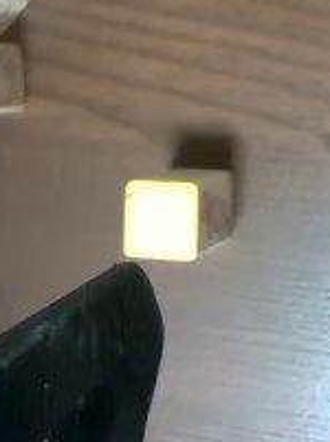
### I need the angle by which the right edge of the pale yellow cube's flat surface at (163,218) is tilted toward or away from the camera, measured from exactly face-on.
Toward the camera by 31°

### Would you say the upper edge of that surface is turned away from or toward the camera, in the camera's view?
Toward the camera

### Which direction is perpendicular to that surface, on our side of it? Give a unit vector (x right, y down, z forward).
(-0.50, 0.19, -0.84)

